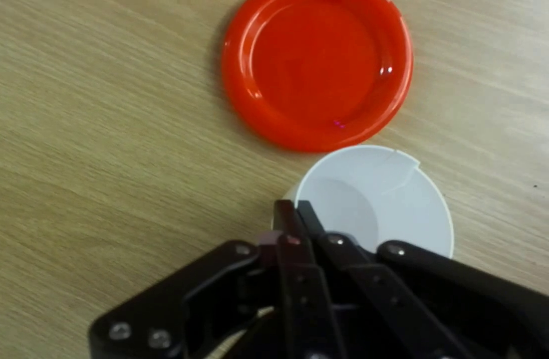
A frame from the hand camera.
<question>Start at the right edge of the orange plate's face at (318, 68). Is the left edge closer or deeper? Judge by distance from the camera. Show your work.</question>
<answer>Normal (right, down, forward): x=0.08, y=-0.10, z=-0.99
Result: closer</answer>
